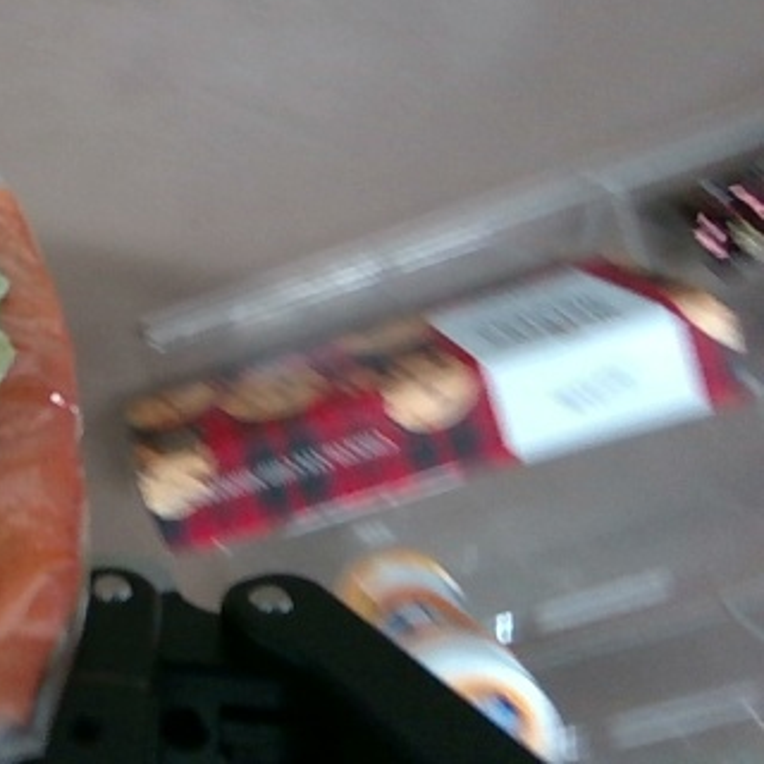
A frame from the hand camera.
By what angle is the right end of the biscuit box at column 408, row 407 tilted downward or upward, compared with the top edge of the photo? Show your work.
Ends: right column 731, row 311; left column 139, row 486
Result: up by 16°
